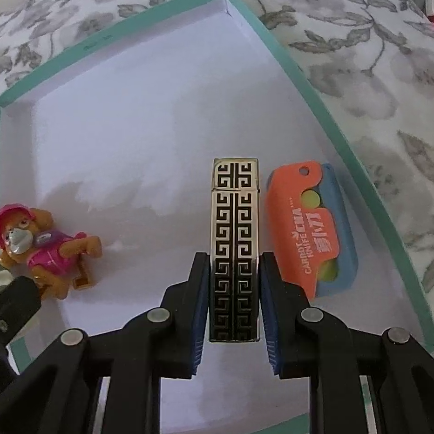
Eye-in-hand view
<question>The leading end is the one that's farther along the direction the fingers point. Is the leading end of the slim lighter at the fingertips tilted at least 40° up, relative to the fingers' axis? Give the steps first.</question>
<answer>Ends: upper (234, 157); lower (233, 343)
Axis, lower to upper (right, down, forward): (0.02, -0.98, 0.20)
Fingers: (0.04, -0.36, 0.93)
Result: yes</answer>
